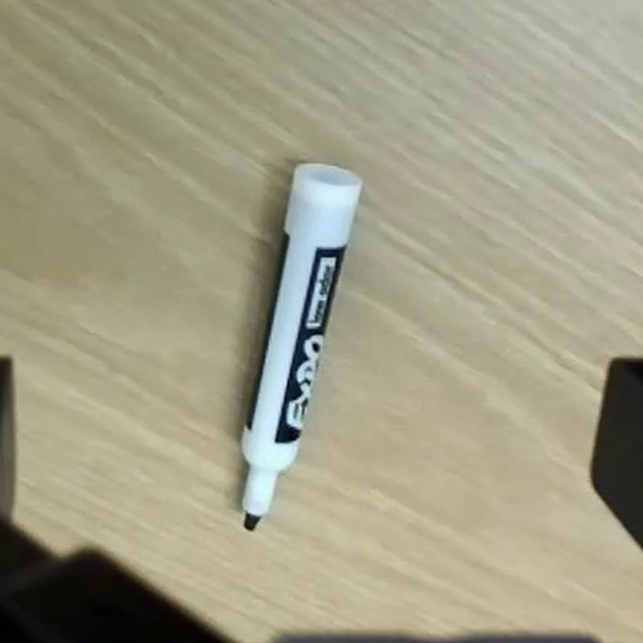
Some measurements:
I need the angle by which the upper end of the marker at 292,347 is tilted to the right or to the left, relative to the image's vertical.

13° to the right.

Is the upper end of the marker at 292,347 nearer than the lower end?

Yes.

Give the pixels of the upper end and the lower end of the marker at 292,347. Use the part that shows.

334,166 and 251,530

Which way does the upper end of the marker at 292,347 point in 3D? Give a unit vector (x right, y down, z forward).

x=0.21, y=-0.87, z=-0.44

